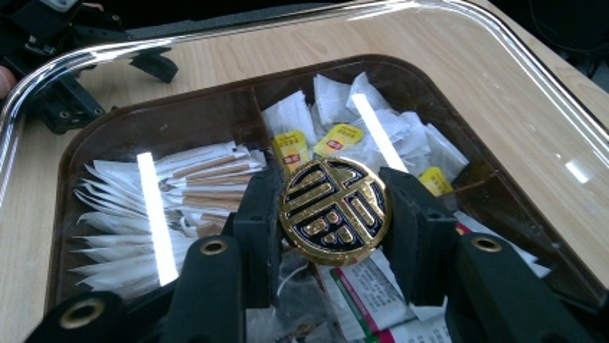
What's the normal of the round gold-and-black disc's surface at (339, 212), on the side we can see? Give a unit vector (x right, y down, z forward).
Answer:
(-0.10, -0.57, -0.81)
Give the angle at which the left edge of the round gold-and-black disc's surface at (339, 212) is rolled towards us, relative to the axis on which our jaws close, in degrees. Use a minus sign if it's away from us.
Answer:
-6
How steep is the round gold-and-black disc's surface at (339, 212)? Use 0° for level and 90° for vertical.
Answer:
7 degrees
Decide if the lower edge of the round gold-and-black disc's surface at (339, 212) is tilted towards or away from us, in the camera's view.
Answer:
Towards
